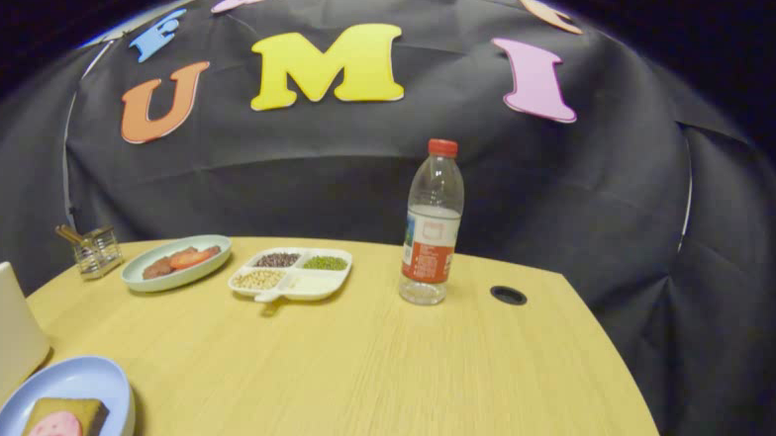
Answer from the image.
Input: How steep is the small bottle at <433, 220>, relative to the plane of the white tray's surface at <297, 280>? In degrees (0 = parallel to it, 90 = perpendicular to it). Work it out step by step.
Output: Ends: upper <443, 139>; lower <418, 303>
Axis, lower to upper (right, down, forward): [0.10, -0.99, -0.14]
Other normal: [0.10, -0.96, -0.27]
Result: 82°
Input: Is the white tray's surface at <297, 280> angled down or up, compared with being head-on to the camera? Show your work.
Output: Normal (right, down, forward): [0.10, -0.96, -0.27]
Result: up
